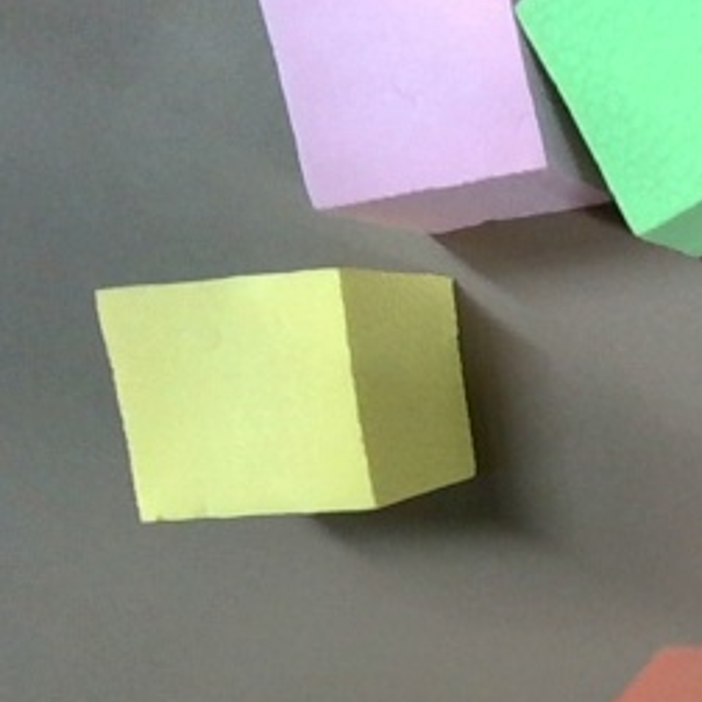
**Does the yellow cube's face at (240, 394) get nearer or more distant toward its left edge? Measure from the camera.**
more distant

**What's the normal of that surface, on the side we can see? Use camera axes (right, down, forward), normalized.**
(-0.50, 0.04, -0.87)

